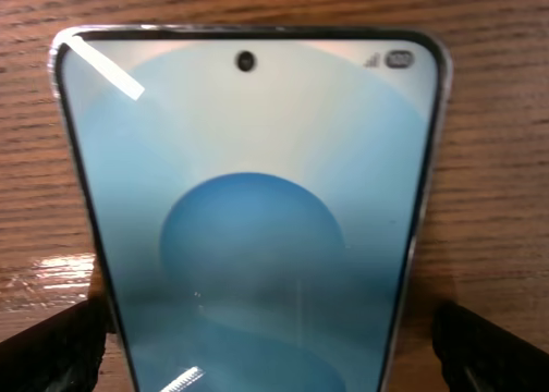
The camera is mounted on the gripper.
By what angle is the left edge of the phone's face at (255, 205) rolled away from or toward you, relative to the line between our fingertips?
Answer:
1° toward
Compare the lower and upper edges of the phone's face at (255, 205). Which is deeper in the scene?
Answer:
lower
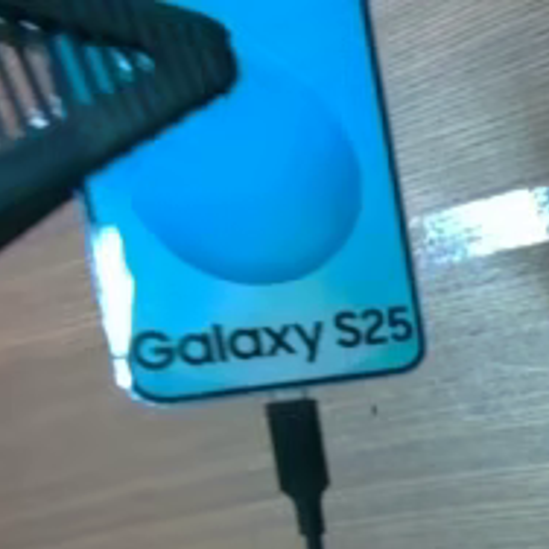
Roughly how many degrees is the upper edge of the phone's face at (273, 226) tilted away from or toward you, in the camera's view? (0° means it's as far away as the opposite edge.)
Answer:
8° away
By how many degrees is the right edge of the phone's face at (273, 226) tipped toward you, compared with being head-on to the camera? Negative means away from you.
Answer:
2
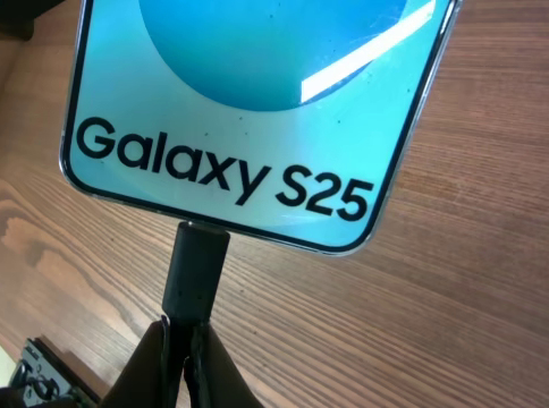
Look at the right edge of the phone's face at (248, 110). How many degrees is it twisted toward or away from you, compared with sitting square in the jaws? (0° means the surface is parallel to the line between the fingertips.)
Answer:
6° toward
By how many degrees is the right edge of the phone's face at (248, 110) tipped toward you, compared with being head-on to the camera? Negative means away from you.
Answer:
-3
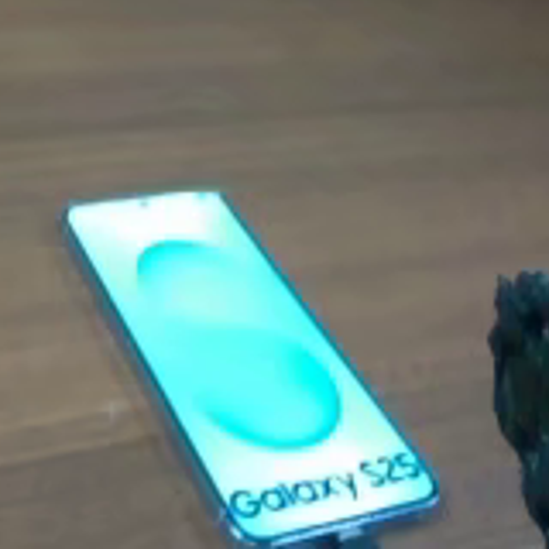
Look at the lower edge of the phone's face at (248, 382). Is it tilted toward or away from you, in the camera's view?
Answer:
toward
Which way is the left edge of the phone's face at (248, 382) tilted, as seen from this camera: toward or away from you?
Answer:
toward
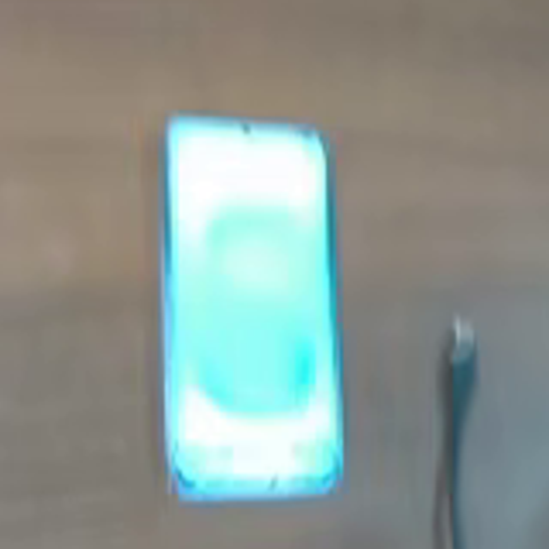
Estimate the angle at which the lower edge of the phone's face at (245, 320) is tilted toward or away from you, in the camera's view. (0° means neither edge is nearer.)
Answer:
9° toward
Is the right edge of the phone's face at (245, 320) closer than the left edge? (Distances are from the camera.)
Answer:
nope
